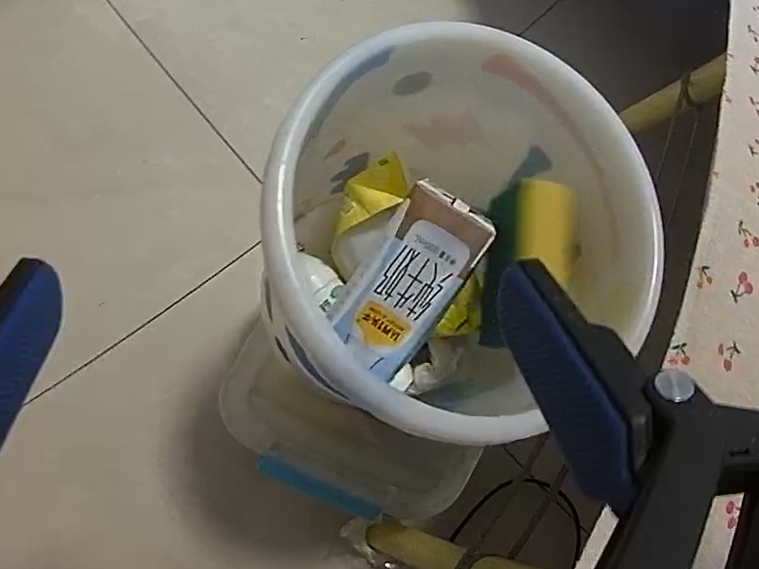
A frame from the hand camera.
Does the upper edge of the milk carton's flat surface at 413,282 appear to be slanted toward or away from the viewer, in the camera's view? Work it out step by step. Normal (right, down, forward): (-0.13, 0.27, -0.95)
Result: Toward.
